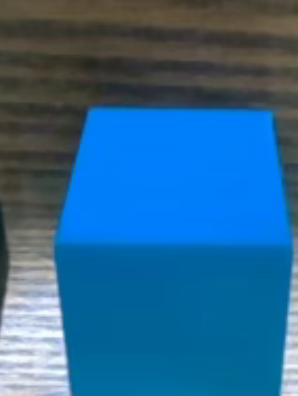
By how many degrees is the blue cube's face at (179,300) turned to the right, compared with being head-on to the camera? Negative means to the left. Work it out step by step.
Normal (right, down, forward): x=-0.04, y=0.59, z=-0.80
Result: 0
